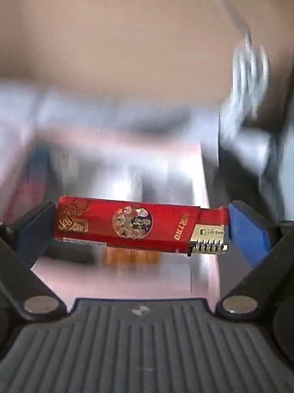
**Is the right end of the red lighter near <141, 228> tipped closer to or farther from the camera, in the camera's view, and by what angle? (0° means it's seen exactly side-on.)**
farther by 4 degrees

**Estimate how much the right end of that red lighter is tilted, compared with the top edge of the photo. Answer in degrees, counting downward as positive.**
6

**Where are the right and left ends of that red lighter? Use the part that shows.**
<228, 234> and <55, 216>

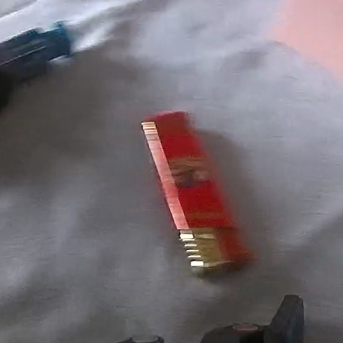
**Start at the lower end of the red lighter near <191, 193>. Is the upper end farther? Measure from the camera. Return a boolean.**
true

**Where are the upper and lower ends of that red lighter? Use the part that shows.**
<160, 113> and <225, 273>

